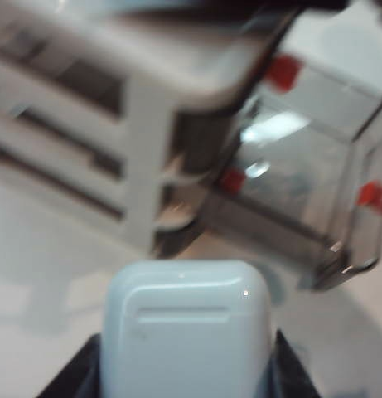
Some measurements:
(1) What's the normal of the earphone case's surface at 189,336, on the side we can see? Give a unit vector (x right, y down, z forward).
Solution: x=-0.06, y=-0.20, z=-0.98
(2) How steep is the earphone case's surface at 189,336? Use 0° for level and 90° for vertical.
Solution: 20 degrees.
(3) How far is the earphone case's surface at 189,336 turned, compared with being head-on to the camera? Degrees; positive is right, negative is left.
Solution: -3
